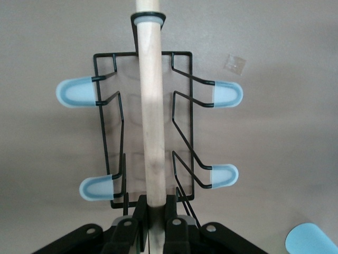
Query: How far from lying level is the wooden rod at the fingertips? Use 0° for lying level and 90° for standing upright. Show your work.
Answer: Ends: upper [150, 21]; lower [157, 253]
Axis, lower to upper (right, down, forward): (-0.01, -0.97, -0.22)
Up: (0.13, 0.23, -0.97)
Result: 0 degrees
